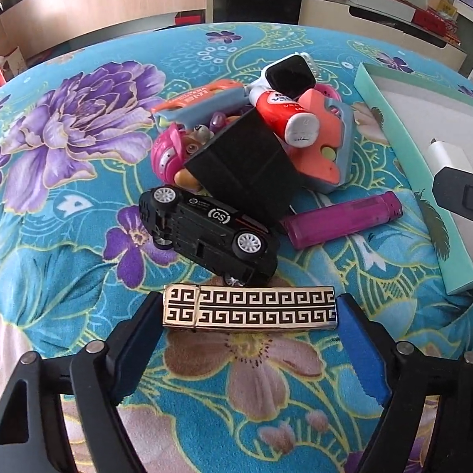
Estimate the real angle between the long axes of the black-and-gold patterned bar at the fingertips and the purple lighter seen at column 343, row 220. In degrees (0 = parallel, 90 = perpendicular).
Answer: 17 degrees
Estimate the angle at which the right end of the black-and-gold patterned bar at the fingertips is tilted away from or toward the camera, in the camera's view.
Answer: 5 degrees away
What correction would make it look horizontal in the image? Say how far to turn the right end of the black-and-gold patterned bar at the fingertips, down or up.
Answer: 0 degrees
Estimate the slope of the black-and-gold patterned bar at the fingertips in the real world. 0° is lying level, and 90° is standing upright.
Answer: 0 degrees
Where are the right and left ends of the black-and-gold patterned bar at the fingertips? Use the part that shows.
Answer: column 337, row 307 and column 162, row 306
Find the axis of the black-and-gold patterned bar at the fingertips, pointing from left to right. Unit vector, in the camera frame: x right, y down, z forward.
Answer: (1.00, 0.03, 0.02)
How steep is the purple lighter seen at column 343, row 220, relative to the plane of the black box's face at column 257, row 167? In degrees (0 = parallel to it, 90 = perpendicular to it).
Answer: 30 degrees
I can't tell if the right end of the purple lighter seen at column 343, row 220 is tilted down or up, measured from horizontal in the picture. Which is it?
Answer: up
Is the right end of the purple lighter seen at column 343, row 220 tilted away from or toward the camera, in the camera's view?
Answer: away
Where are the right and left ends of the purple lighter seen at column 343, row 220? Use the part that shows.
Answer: column 401, row 203 and column 285, row 236
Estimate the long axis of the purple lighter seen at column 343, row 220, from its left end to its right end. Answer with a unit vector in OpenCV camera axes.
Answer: (0.96, -0.24, 0.12)
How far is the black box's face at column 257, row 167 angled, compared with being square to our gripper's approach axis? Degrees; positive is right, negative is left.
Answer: 42
